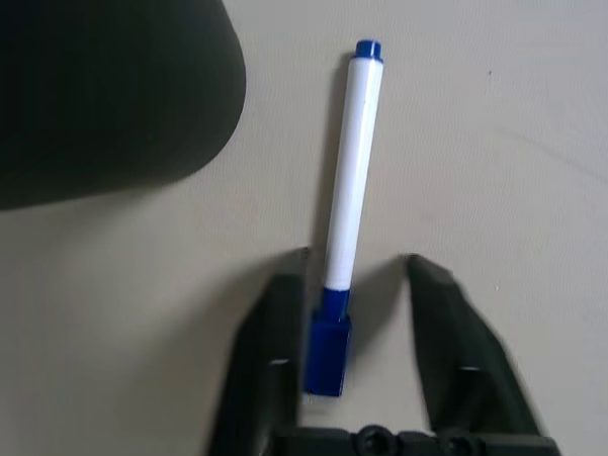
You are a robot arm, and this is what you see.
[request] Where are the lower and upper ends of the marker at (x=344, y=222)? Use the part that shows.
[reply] (x=320, y=395) and (x=369, y=40)
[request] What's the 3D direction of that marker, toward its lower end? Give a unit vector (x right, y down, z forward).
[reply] x=-0.12, y=0.99, z=0.09
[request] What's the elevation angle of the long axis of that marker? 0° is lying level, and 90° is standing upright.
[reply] 1°.
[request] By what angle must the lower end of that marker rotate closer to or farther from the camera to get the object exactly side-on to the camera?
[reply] Turn it 4° closer to the camera.
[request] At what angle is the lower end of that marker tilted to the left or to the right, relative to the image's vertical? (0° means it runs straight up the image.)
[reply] 8° left.
